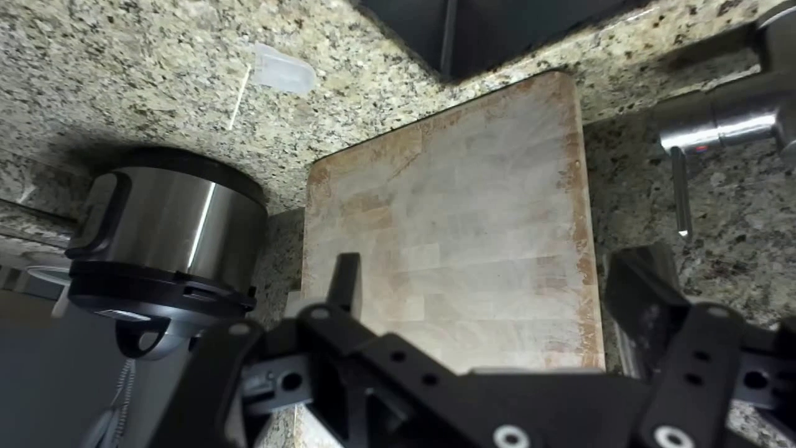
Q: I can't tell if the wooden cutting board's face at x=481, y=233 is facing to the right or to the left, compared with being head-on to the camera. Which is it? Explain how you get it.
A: Normal (right, down, forward): x=-0.68, y=-0.17, z=-0.71
Result: Left.
